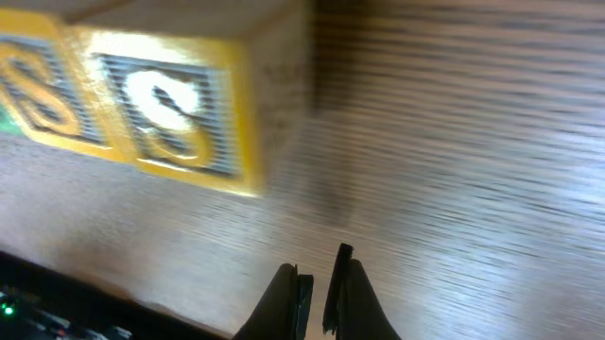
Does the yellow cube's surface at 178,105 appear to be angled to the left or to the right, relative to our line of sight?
Left
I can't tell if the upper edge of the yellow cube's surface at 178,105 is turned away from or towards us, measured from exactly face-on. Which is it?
Towards
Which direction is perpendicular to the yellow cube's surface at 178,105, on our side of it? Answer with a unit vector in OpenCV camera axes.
[-0.29, 0.64, -0.72]
